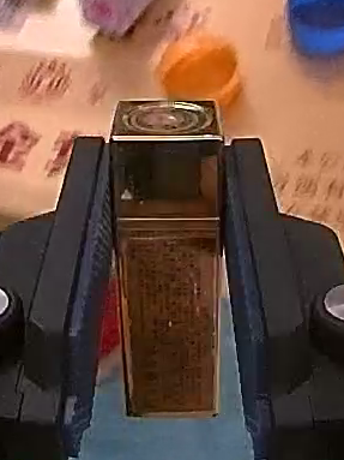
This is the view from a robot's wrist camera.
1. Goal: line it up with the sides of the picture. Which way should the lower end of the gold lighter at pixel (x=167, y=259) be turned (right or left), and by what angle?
turn it 2° left
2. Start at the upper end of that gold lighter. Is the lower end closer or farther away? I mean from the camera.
farther away
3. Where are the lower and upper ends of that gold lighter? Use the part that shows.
(x=173, y=418) and (x=162, y=99)
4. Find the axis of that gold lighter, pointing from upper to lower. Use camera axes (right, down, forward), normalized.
[0.03, 0.99, 0.09]
